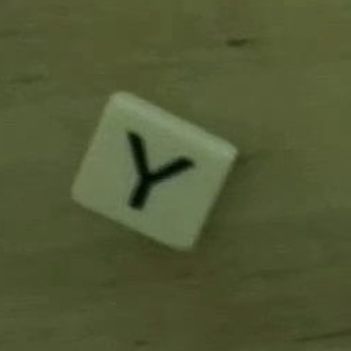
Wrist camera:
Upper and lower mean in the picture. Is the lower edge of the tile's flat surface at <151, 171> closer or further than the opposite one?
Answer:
further
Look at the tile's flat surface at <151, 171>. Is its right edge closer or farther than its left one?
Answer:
closer
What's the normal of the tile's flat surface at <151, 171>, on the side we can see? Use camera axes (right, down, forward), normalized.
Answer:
[-0.34, 0.29, -0.90]
